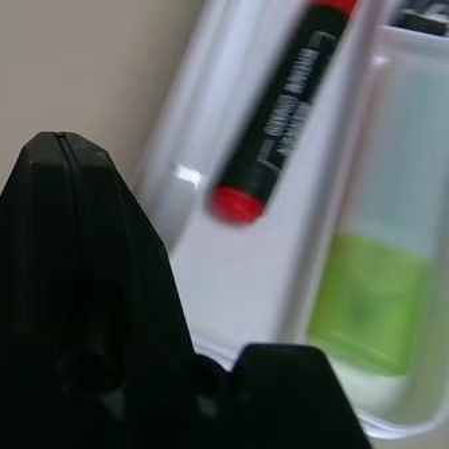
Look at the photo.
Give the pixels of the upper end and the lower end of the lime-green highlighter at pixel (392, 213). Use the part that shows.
(426, 58) and (358, 367)
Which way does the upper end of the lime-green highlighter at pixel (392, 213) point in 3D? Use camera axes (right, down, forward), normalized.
(0.32, -0.83, 0.46)
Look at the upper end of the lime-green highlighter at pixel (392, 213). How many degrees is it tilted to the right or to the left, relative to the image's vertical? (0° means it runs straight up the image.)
right by 12°
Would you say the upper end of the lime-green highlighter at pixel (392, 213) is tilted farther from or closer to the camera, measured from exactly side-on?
farther
